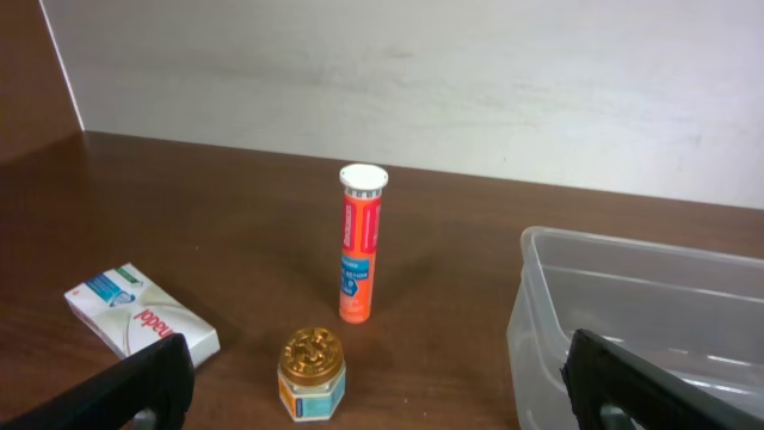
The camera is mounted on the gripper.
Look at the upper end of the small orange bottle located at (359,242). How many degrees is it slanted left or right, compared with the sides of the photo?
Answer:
right by 5°
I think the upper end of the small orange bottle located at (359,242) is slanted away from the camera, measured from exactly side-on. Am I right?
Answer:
no
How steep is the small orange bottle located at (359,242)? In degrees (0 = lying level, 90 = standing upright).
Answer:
88°
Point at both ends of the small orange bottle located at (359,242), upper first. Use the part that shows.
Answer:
(365,164) and (352,323)
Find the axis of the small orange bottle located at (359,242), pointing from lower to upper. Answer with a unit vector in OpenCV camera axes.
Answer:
[0.10, -0.84, -0.54]
